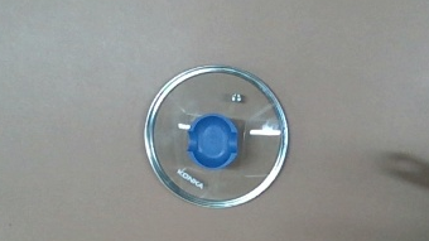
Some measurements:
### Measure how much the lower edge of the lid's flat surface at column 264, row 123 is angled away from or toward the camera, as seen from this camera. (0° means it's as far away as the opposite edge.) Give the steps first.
Normal (right, down, forward): [-0.09, 0.03, -1.00]
Result: away by 2 degrees

